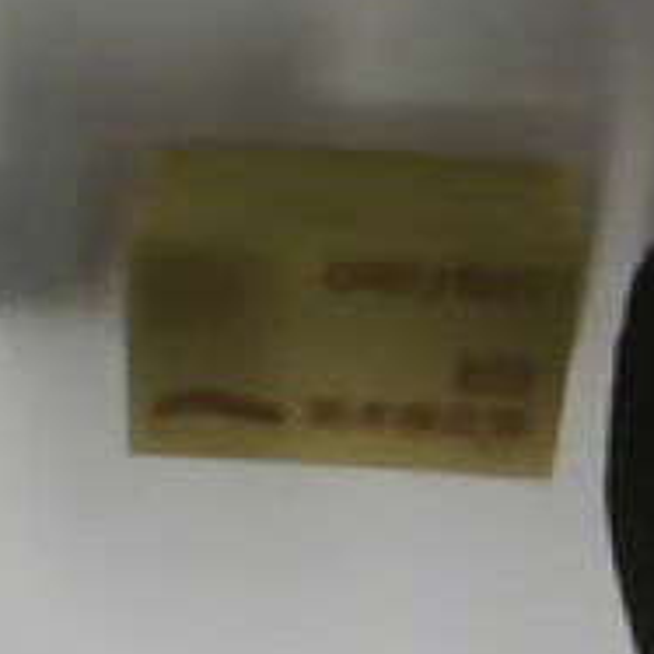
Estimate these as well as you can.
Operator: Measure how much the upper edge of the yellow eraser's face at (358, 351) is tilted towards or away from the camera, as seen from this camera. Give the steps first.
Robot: Normal (right, down, forward): (-0.04, 0.65, -0.76)
Result: Towards by 41 deg.
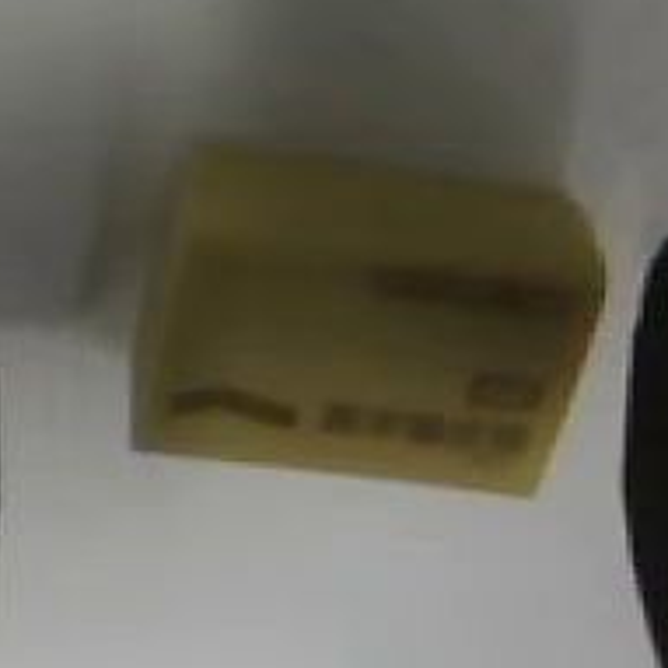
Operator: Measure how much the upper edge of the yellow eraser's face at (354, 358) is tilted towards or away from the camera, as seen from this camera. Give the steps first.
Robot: Normal (right, down, forward): (0.10, 0.61, -0.79)
Result: Towards by 38 deg.
